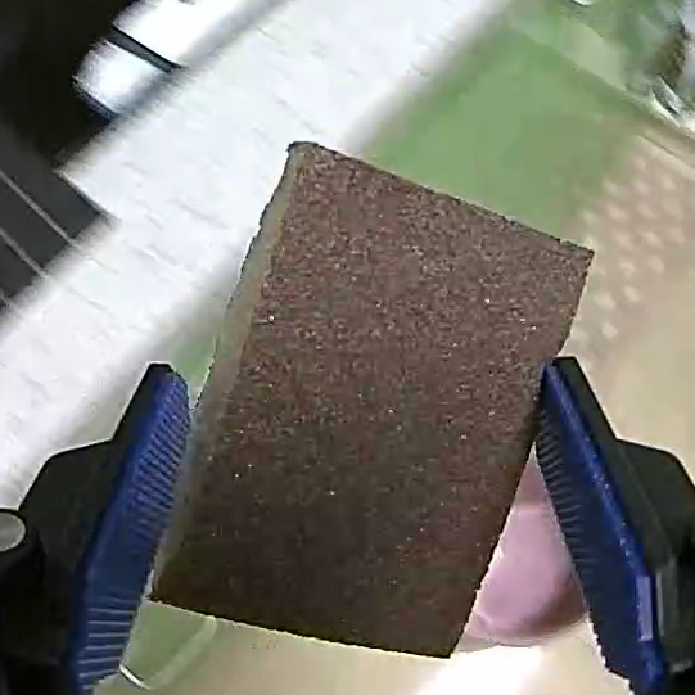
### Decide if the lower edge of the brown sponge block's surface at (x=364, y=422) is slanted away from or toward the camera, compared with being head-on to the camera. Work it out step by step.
Normal (right, down, forward): x=0.22, y=0.15, z=-0.96
Result: away

